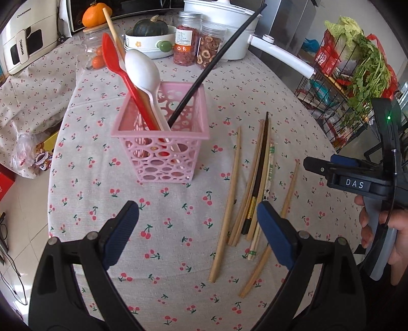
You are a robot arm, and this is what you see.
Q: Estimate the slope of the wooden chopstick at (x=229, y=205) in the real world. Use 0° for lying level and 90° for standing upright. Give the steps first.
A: Ends: upper (x=240, y=126); lower (x=211, y=282)
Axis, lower to upper (right, down, forward): (0.22, -0.84, 0.50)
Up: (0.17, -0.46, -0.87)
Result: 0 deg.
